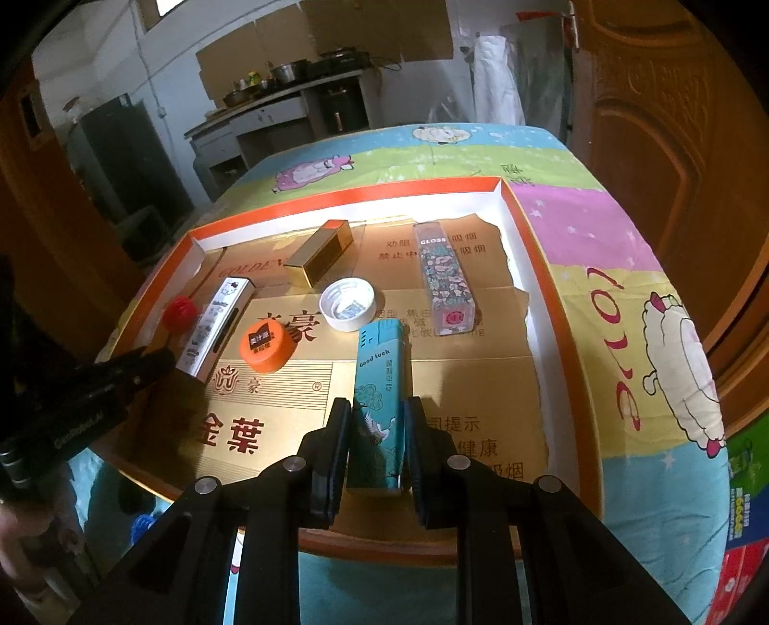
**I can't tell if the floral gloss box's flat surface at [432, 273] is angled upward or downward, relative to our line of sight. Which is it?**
Up

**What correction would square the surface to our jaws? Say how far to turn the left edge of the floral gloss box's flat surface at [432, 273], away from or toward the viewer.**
Turn it toward the viewer by 11 degrees

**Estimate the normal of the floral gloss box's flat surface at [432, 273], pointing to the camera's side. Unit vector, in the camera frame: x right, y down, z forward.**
(-0.18, -0.68, -0.71)

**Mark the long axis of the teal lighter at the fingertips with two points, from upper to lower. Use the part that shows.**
[384, 318] and [374, 492]

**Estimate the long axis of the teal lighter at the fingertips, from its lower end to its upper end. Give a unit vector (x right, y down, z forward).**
(0.04, -0.77, 0.63)

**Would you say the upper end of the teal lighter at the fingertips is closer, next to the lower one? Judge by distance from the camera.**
No

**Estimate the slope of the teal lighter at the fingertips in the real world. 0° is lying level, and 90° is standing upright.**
1 degree

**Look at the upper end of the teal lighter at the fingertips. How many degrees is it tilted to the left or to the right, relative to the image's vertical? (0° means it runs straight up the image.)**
Right by 3 degrees

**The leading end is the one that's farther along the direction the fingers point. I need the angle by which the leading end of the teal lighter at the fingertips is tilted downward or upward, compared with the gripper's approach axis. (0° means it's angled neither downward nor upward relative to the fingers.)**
Up by 39 degrees

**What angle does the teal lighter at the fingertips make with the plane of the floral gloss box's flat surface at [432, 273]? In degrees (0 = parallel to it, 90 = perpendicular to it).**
4 degrees

